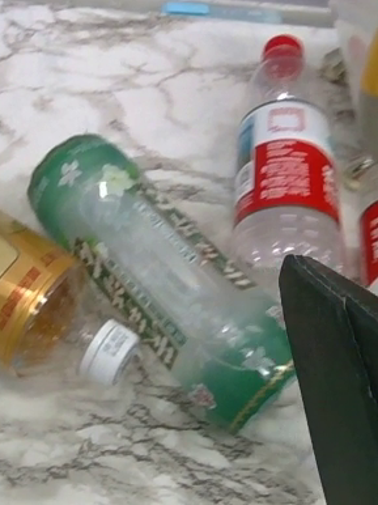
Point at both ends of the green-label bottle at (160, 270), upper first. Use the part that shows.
(53, 147) and (274, 400)
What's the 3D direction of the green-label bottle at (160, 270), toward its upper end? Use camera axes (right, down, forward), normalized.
(-0.64, -0.69, 0.34)
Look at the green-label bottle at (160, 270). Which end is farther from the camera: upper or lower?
Upper.
